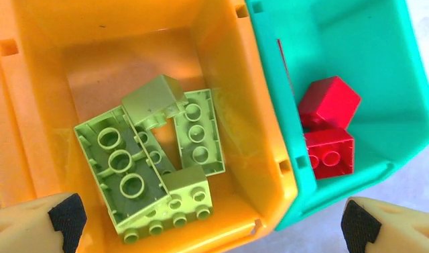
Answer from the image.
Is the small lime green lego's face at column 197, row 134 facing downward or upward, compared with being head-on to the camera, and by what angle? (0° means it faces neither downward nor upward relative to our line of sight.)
0 degrees
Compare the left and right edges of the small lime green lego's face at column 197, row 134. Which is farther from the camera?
right
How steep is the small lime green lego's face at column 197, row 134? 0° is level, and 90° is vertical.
1 degree
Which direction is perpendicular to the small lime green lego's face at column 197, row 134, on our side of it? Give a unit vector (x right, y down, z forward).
[0.30, -0.03, -0.95]
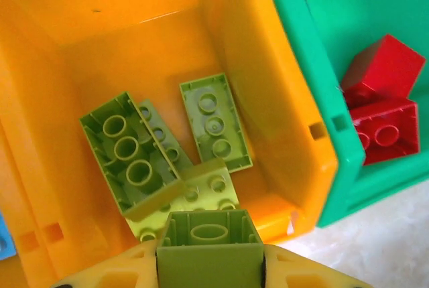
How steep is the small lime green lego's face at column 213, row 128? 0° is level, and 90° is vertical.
3 degrees
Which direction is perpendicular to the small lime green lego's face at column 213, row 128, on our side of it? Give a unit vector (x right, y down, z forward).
[0.07, -0.11, -0.99]
